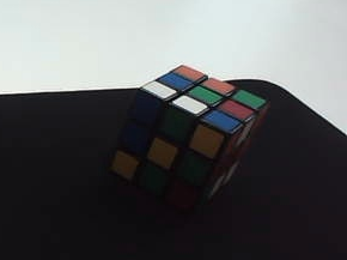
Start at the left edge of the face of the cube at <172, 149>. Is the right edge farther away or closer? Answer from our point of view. Closer.
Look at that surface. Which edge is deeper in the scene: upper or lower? Lower.
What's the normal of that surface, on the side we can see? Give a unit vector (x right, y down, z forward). [-0.40, 0.32, -0.86]
